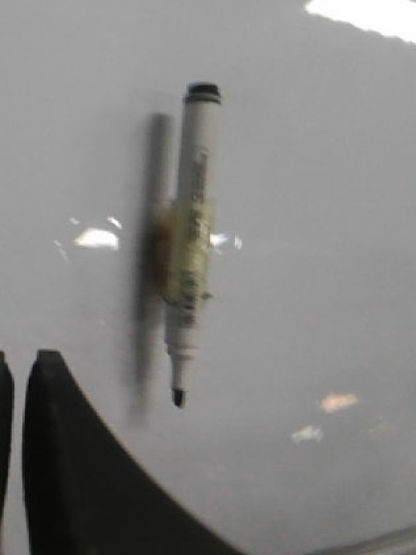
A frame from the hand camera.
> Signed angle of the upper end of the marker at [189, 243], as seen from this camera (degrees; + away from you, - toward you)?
7
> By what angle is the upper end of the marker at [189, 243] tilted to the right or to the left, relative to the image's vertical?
5 degrees to the right
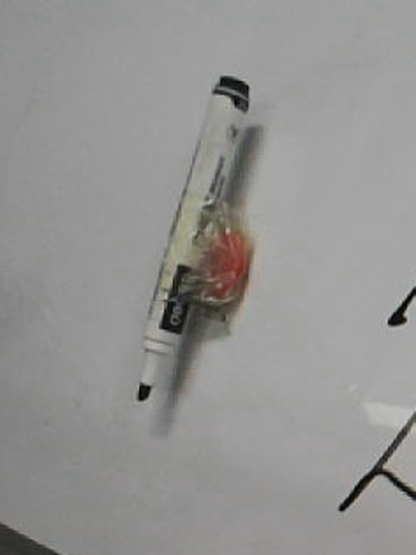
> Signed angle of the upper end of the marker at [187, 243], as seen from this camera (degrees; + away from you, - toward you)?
2
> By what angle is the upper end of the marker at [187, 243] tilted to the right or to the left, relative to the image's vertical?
16 degrees to the right
